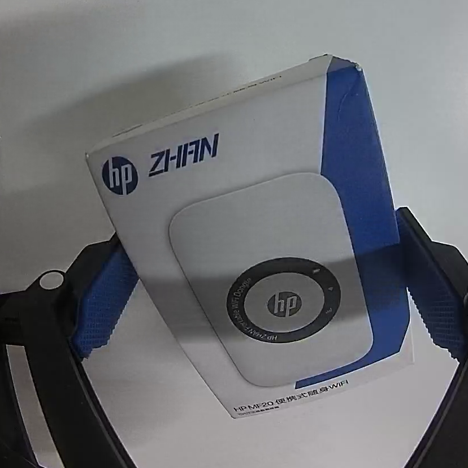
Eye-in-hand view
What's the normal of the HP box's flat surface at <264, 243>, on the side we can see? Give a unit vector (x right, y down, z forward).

x=0.02, y=0.41, z=-0.91

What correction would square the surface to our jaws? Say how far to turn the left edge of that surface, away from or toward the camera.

turn it away from the camera by 7 degrees

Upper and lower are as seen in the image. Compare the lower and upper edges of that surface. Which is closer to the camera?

the upper edge

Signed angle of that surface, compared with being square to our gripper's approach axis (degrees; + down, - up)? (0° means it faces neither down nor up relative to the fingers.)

-9

